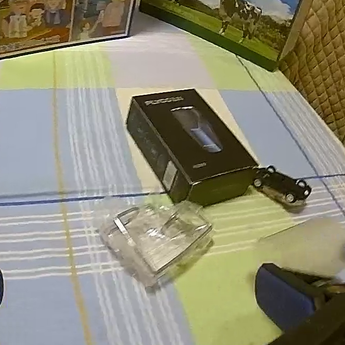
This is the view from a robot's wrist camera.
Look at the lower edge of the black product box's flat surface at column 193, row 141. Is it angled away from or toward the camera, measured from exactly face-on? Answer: toward
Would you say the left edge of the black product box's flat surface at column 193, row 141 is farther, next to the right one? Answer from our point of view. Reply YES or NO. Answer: NO
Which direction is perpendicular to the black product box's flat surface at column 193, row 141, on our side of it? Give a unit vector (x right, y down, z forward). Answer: [0.22, -0.68, -0.70]
